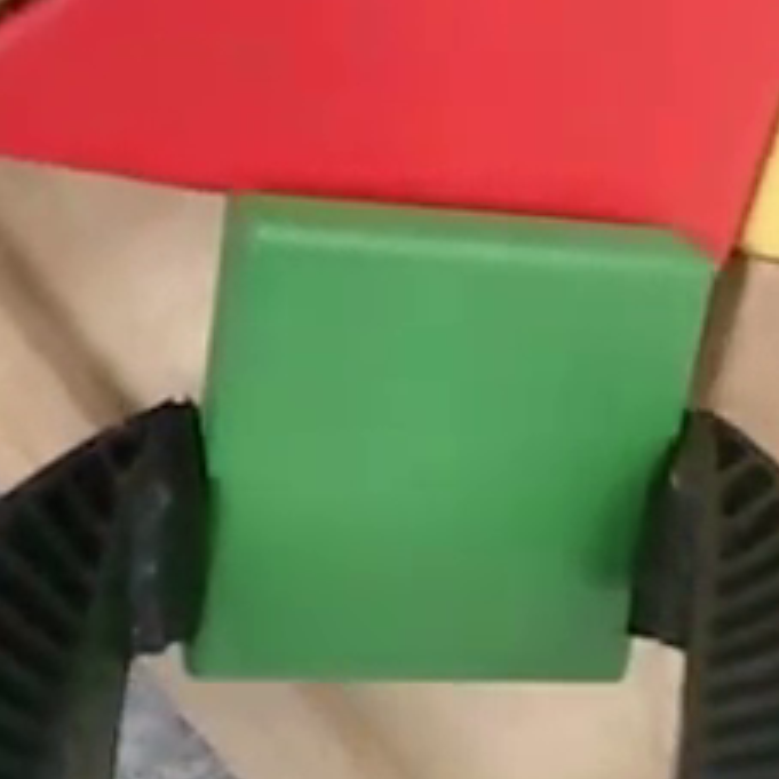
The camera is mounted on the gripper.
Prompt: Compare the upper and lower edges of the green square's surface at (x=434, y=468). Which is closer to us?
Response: upper

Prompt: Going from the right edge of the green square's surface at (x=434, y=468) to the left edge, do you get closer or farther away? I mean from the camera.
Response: closer

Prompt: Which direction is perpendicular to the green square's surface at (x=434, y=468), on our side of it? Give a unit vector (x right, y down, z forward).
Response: (0.15, 0.45, -0.88)

